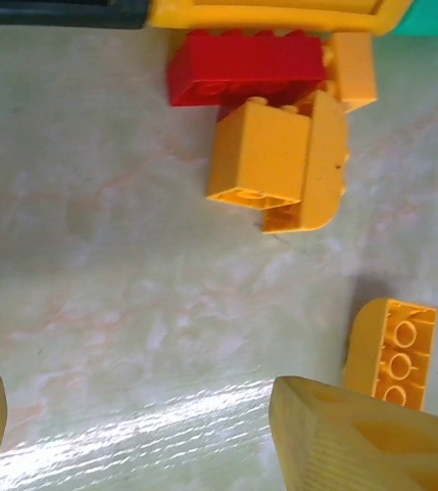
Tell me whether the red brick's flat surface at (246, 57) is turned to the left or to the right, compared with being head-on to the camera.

Right.

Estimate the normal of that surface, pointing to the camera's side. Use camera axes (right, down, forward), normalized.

x=0.42, y=0.01, z=-0.91

